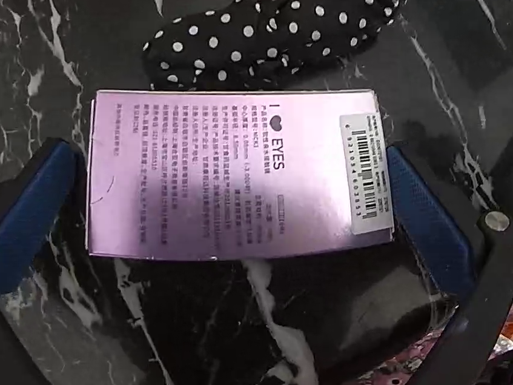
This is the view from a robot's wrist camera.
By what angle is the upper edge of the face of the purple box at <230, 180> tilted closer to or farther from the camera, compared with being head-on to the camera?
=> farther from the camera by 4°
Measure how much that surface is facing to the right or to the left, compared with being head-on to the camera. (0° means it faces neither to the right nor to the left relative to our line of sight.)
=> to the right by 5°
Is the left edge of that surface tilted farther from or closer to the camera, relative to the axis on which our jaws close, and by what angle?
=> closer to the camera by 3°
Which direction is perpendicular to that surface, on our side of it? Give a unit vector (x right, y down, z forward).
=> x=0.15, y=-0.04, z=-0.99
